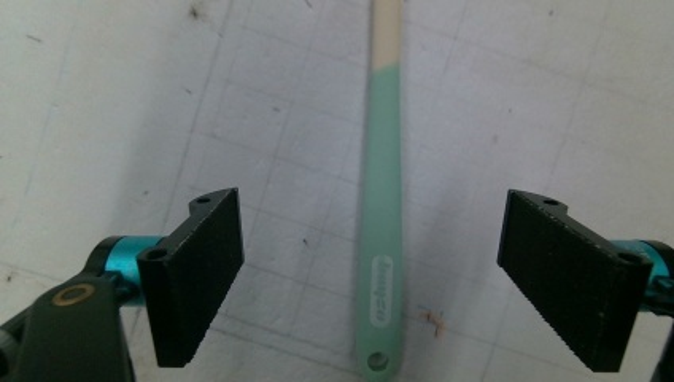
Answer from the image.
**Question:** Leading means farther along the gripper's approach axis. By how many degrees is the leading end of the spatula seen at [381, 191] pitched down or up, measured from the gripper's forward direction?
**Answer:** 71° up.

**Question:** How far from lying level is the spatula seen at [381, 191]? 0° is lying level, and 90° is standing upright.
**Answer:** 3°.

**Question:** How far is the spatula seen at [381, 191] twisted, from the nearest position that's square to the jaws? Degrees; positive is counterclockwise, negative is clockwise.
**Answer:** -2

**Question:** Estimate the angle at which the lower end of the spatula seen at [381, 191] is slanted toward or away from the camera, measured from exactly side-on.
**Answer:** 2° toward.

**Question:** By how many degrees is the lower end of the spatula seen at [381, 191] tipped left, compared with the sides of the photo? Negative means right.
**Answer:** 1

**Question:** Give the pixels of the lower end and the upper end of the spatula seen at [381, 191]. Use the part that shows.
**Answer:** [375, 381] and [385, 0]

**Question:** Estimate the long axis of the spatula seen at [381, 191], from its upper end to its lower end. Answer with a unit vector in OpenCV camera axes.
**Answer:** (-0.03, 1.00, -0.02)

